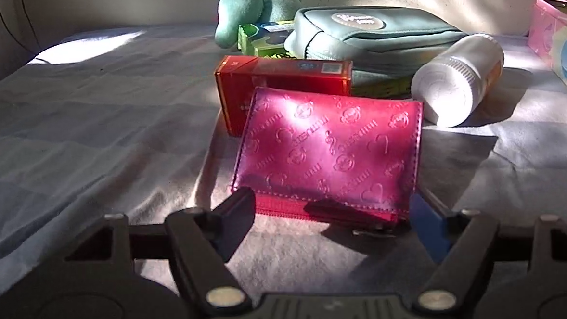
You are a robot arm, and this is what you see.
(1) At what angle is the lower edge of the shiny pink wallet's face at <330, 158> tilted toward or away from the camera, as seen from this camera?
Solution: Toward the camera by 14 degrees.
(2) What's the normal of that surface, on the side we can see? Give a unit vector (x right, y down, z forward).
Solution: x=-0.21, y=-0.23, z=-0.95
